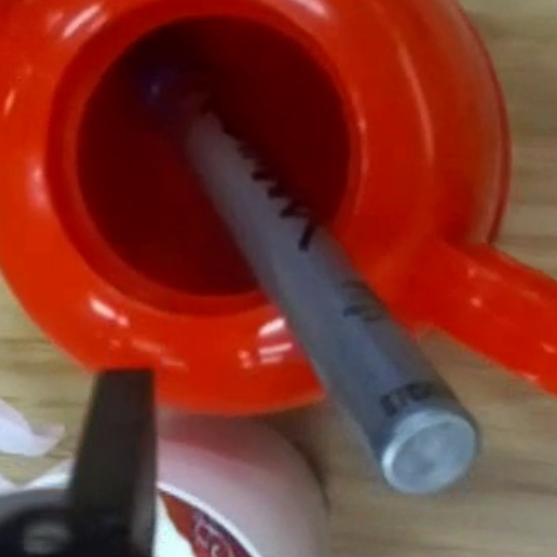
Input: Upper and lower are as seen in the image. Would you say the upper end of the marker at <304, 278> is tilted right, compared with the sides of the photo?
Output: no
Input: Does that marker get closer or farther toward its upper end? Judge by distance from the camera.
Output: farther
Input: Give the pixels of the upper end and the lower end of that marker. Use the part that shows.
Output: <155, 77> and <455, 481>
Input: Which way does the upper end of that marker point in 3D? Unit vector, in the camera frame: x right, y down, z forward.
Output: [-0.34, -0.47, 0.81]
